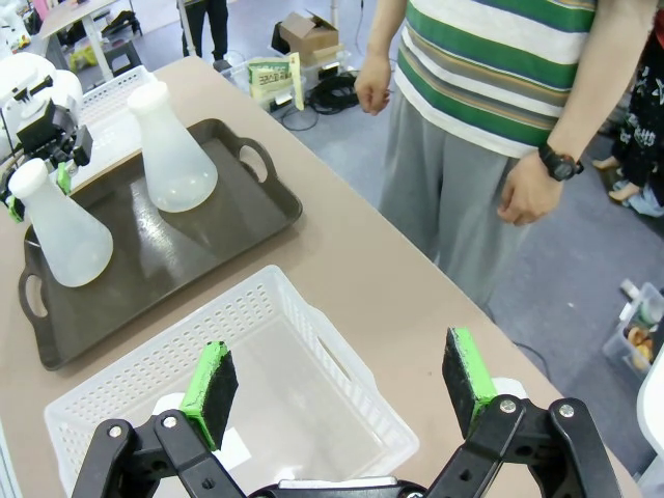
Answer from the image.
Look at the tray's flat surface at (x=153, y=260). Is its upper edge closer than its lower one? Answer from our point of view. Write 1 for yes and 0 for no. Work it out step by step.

Normal (right, down, forward): x=-0.03, y=-0.57, z=-0.82
Result: 0

